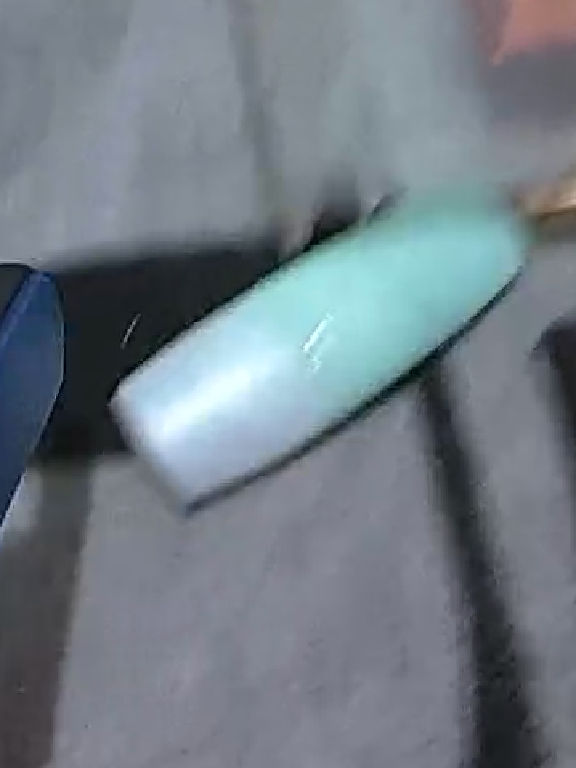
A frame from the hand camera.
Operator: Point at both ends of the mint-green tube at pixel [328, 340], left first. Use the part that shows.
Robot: [142, 467] and [510, 206]
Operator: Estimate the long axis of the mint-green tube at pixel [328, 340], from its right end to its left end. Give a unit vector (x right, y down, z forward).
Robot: [-0.78, 0.57, -0.25]
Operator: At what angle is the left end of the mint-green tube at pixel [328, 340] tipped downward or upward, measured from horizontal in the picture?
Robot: 35° downward.
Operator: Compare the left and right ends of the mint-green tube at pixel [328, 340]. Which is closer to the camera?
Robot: The left end.
